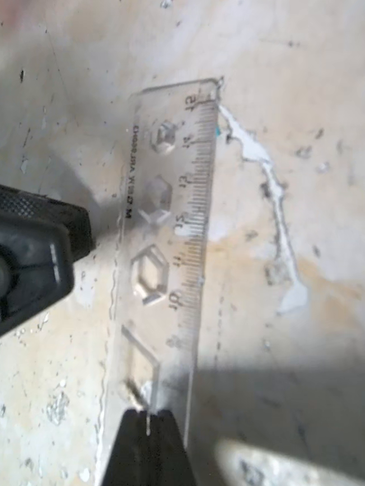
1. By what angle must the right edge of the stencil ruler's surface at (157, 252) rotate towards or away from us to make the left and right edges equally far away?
Turn it 43° away from us
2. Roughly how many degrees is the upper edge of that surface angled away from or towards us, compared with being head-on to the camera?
2° away from us
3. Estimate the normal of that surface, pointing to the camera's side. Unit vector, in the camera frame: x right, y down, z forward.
[-0.64, -0.04, -0.77]
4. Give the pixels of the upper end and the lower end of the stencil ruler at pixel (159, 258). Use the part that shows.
(178, 76) and (139, 456)
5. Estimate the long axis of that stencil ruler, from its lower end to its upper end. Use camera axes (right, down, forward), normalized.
[0.11, -0.99, -0.04]
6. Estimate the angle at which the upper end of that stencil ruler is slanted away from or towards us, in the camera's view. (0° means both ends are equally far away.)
6° towards us
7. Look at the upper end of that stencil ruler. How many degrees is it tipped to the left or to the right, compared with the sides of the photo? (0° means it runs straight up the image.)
6° to the right
